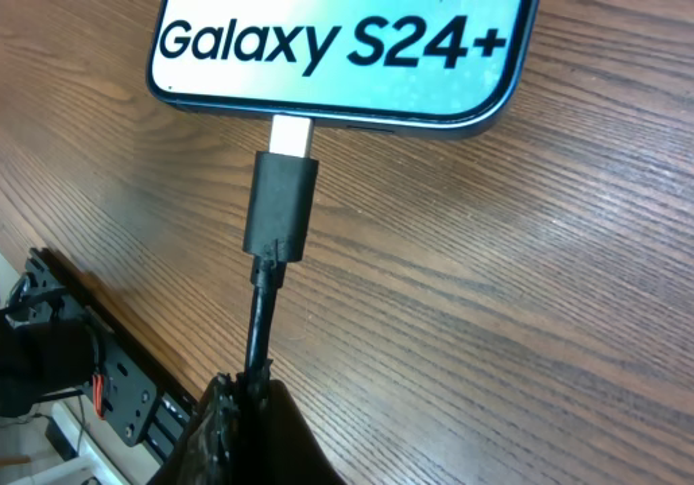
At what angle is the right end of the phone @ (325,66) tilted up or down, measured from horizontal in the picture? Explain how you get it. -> Ends: right (520,79); left (146,56)
Result: down by 3°
